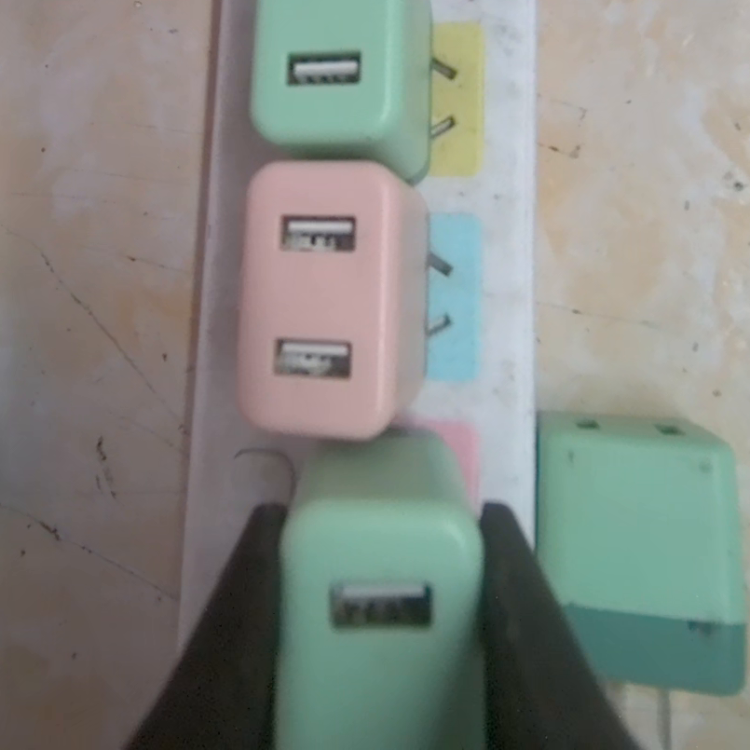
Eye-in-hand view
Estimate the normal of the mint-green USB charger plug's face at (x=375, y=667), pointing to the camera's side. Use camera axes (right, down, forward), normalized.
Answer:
(-0.02, 0.19, -0.98)
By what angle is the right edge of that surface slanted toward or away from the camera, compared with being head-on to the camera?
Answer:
toward by 1 degree
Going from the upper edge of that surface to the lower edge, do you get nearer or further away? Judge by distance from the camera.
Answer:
further away
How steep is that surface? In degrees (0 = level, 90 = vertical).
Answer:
10 degrees
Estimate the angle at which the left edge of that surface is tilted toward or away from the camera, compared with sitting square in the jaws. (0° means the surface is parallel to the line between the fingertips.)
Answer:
away by 1 degree
